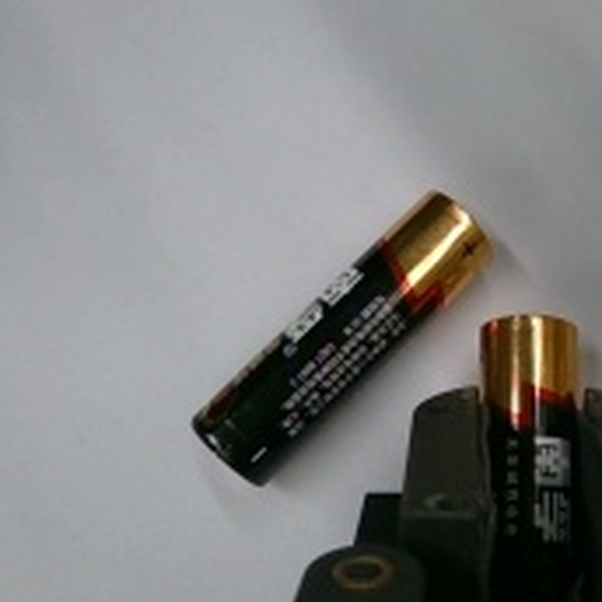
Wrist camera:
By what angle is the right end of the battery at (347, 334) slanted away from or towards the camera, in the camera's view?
away by 6 degrees
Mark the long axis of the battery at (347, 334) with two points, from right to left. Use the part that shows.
(472, 216) and (219, 455)
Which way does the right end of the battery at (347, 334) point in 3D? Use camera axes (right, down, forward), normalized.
x=0.73, y=-0.68, z=0.09
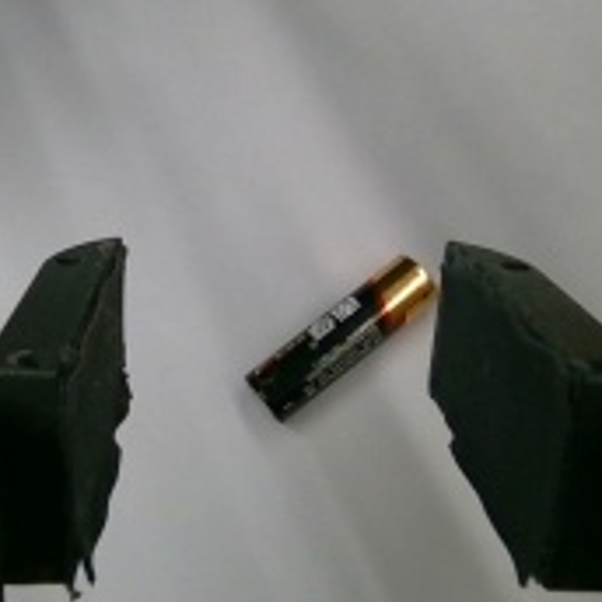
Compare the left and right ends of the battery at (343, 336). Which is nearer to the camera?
left
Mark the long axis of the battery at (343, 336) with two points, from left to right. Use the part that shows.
(261, 401) and (425, 270)
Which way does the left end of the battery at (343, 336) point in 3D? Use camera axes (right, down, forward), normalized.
x=-0.77, y=0.61, z=-0.20
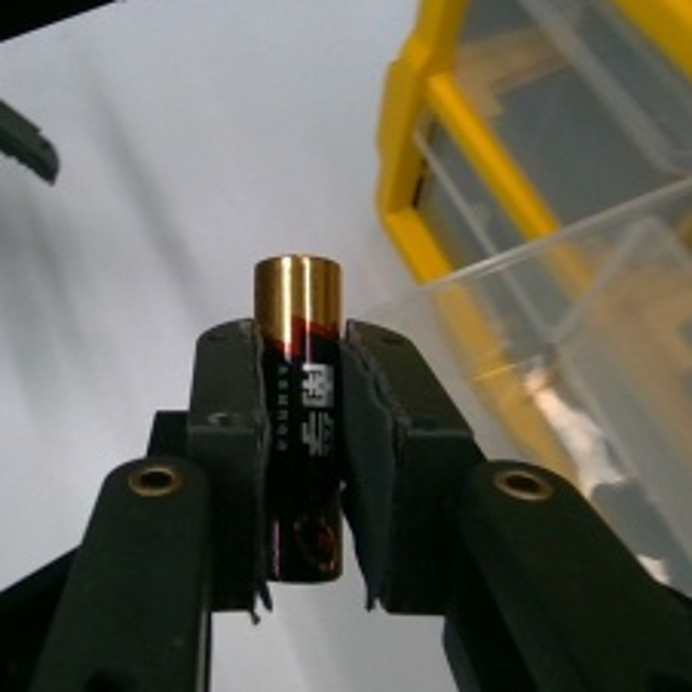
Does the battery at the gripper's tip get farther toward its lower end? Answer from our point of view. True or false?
false
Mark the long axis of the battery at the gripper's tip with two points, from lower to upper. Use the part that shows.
(306, 580) and (298, 255)
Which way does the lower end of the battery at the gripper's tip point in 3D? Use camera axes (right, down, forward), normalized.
x=0.04, y=0.94, z=-0.33
